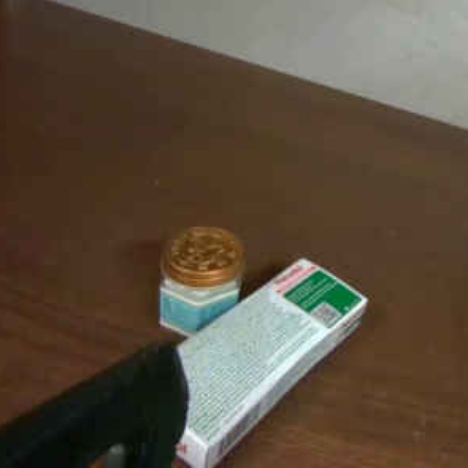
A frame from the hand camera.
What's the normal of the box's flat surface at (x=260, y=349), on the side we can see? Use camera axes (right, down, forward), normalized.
[0.09, -0.77, -0.63]
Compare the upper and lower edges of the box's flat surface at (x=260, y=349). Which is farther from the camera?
upper
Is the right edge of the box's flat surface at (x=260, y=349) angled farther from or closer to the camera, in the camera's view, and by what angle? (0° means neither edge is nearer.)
7° farther
